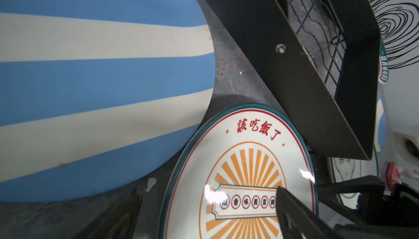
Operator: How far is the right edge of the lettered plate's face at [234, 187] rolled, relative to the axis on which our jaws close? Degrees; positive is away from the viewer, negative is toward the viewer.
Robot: 29
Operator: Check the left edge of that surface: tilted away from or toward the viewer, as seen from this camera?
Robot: toward the viewer
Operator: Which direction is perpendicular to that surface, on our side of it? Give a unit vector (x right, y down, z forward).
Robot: x=0.50, y=-0.06, z=-0.86
